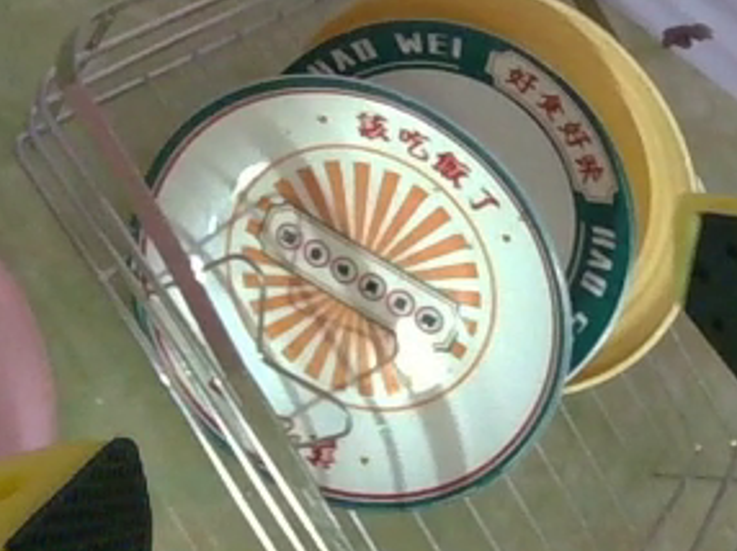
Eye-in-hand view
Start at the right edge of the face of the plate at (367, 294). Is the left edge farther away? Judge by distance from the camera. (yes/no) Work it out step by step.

Normal (right, down, forward): [-0.37, 0.39, -0.84]
Result: Yes.

